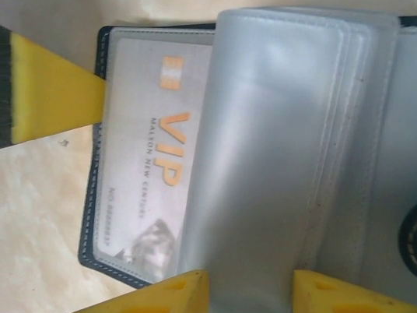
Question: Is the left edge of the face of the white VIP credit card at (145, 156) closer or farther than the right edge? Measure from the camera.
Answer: Farther

